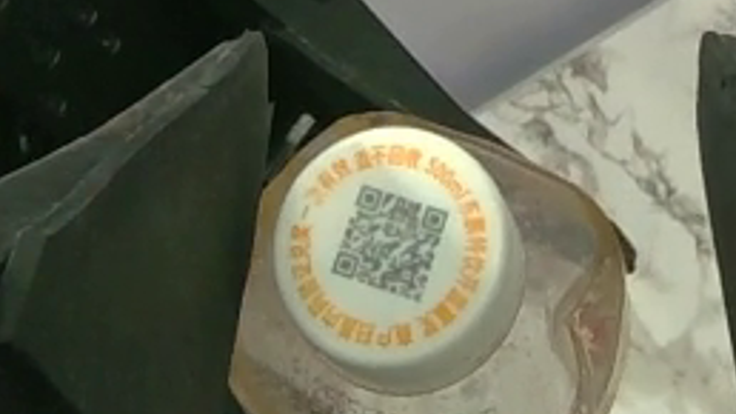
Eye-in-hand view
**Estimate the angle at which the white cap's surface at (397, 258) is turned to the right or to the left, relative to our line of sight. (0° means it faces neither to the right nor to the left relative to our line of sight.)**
8° left

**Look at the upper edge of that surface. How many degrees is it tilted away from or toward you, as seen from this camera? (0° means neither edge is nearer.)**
6° away

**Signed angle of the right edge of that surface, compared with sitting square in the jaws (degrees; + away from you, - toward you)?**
-1

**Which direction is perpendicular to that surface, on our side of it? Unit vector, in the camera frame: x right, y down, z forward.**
(-0.16, -0.15, -0.98)

